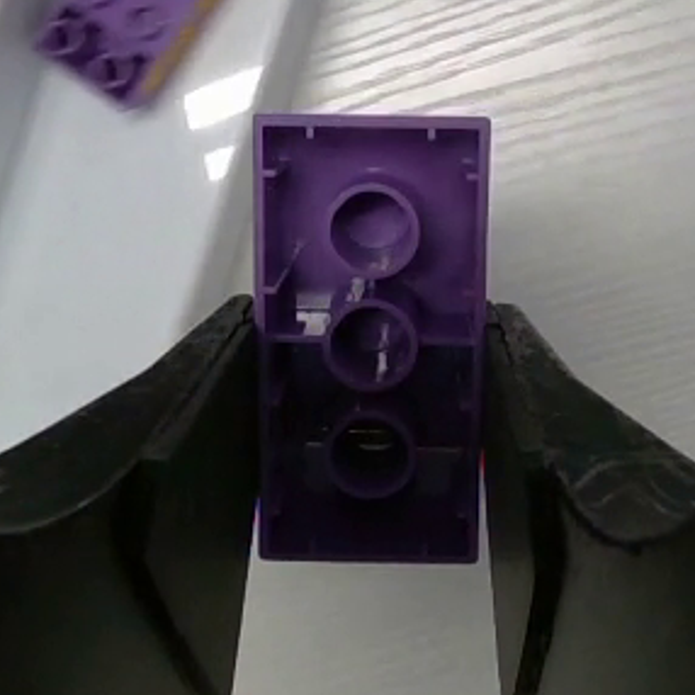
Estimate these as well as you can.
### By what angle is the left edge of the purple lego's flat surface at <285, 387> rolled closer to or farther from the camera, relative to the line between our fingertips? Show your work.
Normal (right, down, forward): [-0.07, 0.25, -0.97]
Line between the fingertips: [1.00, 0.01, -0.07]
Result: 0°

